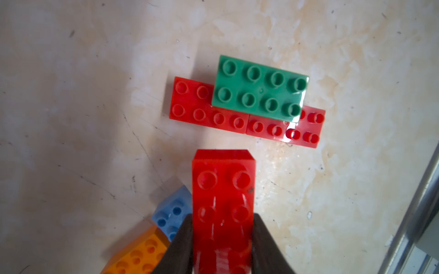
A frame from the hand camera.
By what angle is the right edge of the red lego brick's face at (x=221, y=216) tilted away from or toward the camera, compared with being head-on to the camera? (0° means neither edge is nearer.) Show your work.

Normal (right, down, forward): x=0.01, y=0.11, z=-0.99
Result: away from the camera by 2 degrees

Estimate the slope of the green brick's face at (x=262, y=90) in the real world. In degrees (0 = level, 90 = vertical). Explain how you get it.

Normal (right, down, forward): x=0.05, y=0.21, z=-0.98
Up: x=0.05, y=0.16, z=-0.99
Result: 3 degrees

